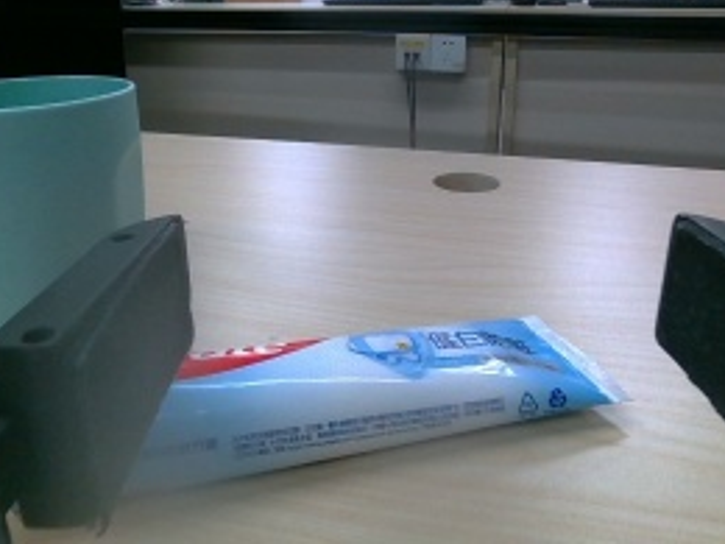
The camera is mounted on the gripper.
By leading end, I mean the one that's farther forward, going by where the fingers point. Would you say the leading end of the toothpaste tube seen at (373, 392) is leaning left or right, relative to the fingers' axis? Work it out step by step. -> Ends: right (614, 353); left (124, 431)
Axis, left to right (right, down, forward): x=0.94, y=-0.08, z=0.33
Fingers: x=0.01, y=-0.41, z=0.91
Result: right
